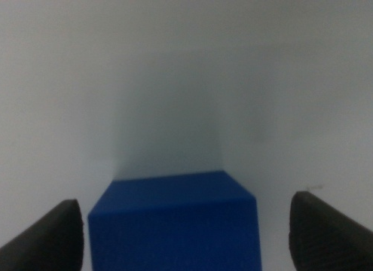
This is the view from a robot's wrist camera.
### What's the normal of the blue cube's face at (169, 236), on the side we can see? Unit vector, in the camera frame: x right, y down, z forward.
x=0.07, y=-0.05, z=-1.00

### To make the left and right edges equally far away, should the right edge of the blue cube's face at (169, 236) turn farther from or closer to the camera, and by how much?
turn it 1 deg closer to the camera

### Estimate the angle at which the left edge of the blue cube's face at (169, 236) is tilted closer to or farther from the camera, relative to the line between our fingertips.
3 deg closer to the camera

